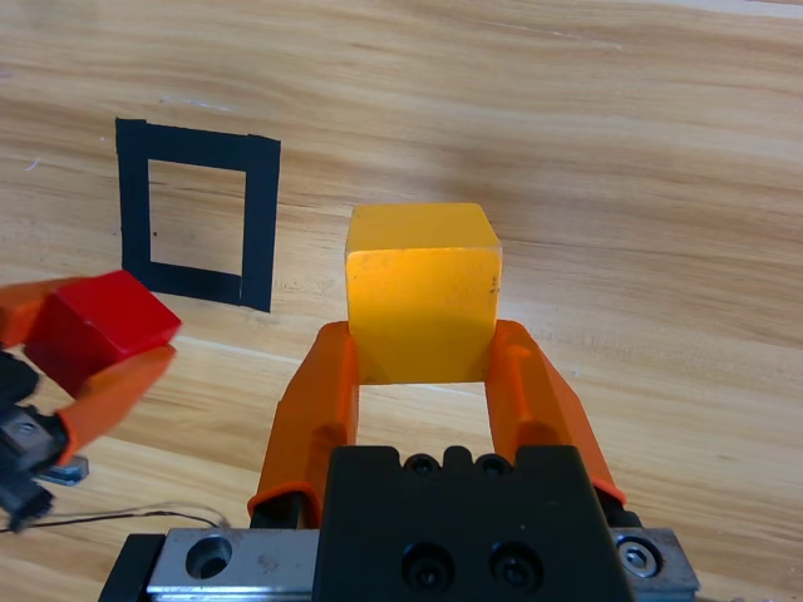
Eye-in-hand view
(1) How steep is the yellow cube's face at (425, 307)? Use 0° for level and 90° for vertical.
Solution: 16 deg
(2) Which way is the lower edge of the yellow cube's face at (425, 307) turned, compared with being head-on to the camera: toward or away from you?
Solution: Away from me
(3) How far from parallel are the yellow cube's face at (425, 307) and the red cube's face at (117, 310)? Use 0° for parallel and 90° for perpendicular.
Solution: 88 deg
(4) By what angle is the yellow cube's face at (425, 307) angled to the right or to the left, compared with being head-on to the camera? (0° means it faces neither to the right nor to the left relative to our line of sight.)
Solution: 3 deg to the right
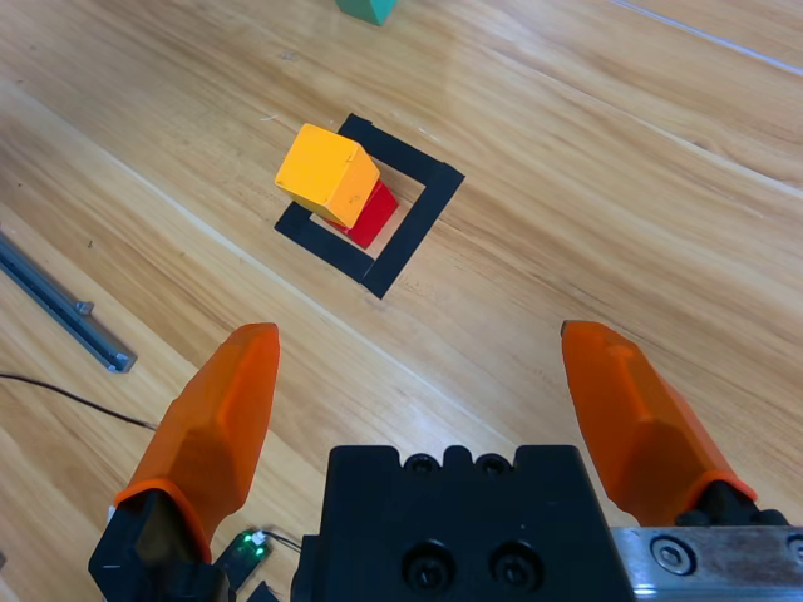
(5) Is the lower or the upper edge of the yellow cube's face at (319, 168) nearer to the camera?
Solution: The lower edge
